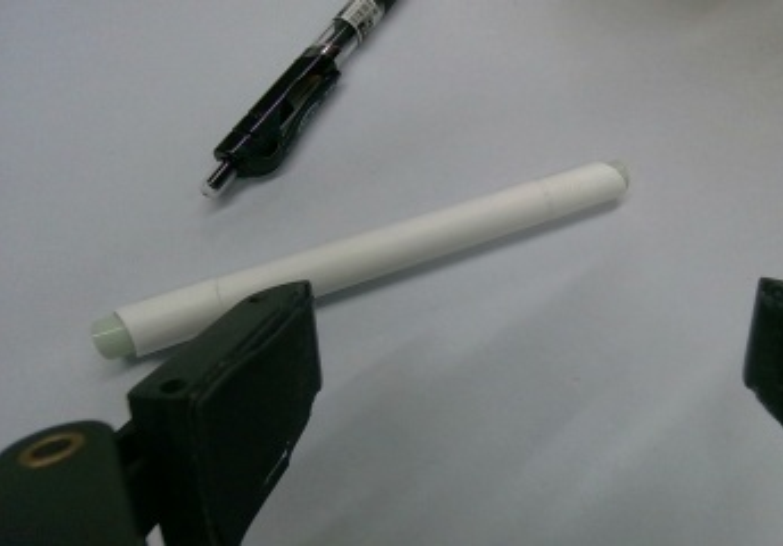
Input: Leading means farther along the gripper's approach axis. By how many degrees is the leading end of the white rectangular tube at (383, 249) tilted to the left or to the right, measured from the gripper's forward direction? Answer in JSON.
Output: {"direction": "right", "degrees": 70}
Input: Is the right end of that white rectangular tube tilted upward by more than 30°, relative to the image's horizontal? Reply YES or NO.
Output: NO
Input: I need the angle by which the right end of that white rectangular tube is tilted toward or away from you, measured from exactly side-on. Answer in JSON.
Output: {"direction": "away", "degrees": 7}
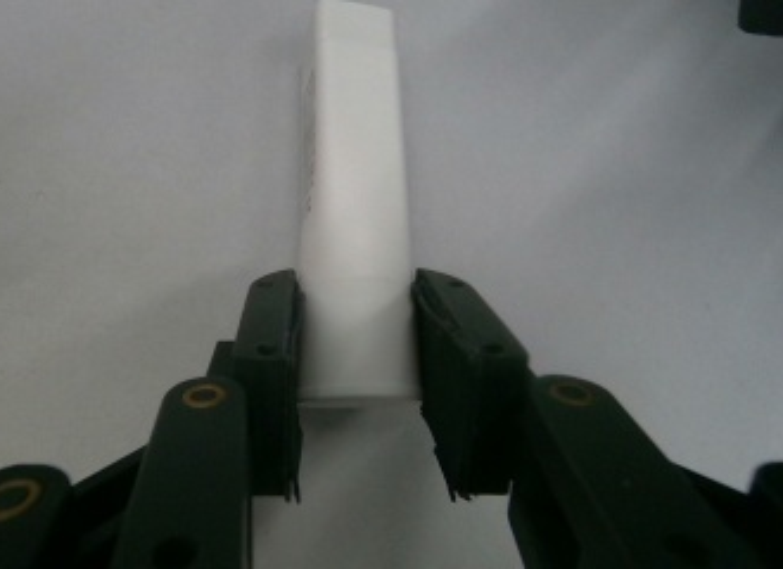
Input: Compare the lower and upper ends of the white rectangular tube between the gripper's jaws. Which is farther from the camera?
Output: Upper
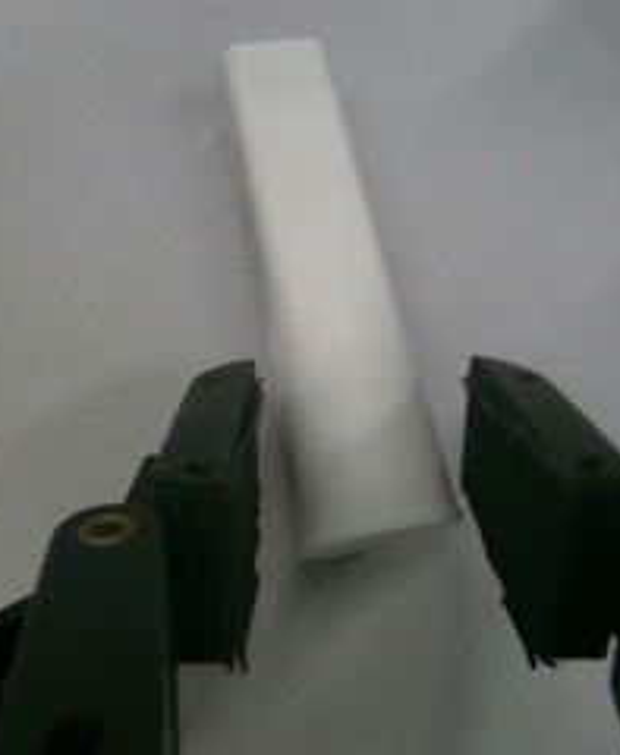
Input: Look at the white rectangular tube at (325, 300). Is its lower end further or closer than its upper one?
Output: Closer
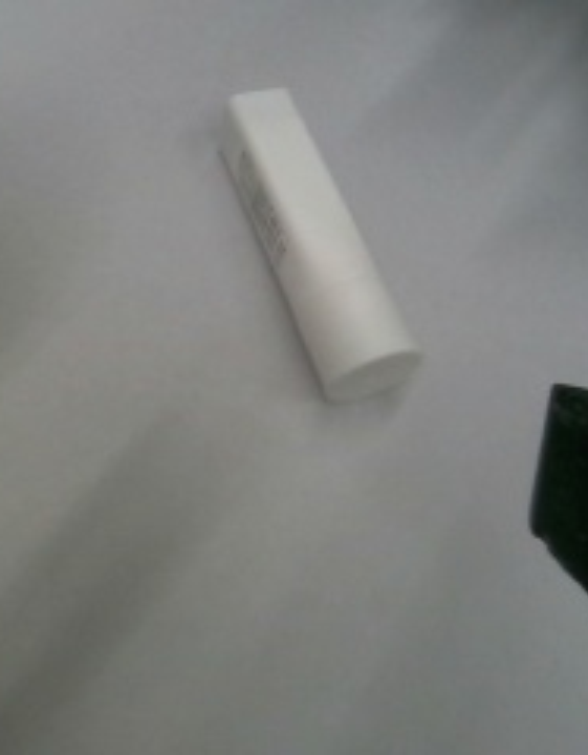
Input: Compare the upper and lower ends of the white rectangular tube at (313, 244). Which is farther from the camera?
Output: Upper
